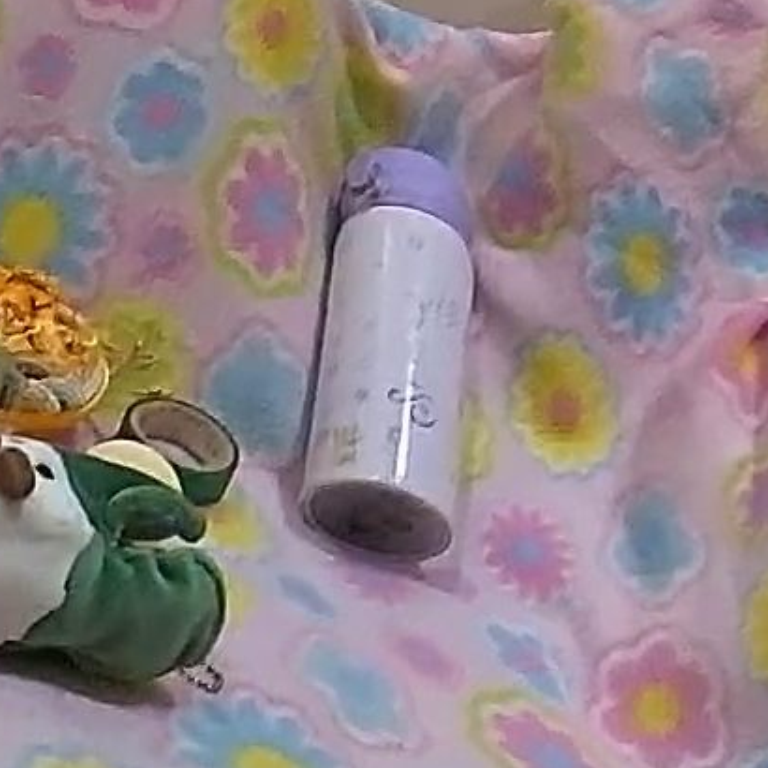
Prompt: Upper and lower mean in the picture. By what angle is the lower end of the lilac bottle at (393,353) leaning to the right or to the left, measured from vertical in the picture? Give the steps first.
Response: Ends: lower (376,561); upper (399,146)
Result: Left by 3°.

